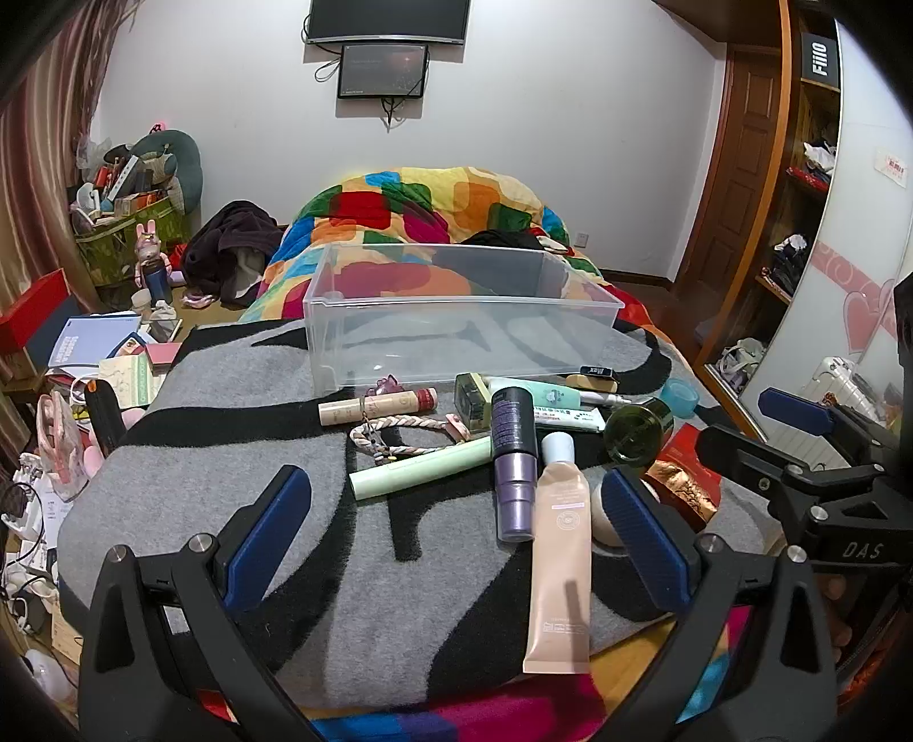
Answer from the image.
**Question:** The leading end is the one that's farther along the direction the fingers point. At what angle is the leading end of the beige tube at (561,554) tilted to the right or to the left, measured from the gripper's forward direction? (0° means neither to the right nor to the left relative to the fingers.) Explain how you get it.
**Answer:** Ends: upper (560,432); lower (554,674)
Axis, lower to upper (right, down, forward): [0.18, -0.59, 0.79]
Fingers: [-0.01, -0.27, 0.96]
Result: 11 deg to the right.

